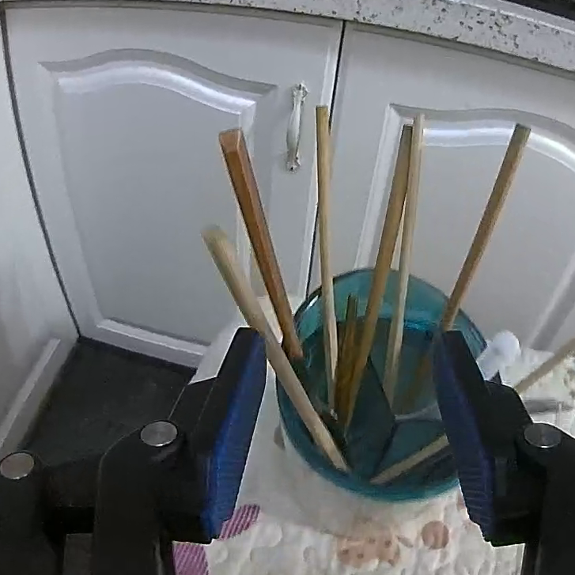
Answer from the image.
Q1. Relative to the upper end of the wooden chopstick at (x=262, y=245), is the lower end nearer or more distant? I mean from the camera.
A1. more distant

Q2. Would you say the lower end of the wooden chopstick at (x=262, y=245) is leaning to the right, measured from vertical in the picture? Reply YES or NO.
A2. YES

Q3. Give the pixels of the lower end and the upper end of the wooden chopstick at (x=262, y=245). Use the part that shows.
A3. (x=298, y=359) and (x=228, y=129)

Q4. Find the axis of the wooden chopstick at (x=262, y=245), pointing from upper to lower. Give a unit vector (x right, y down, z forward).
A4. (0.26, 0.86, 0.44)

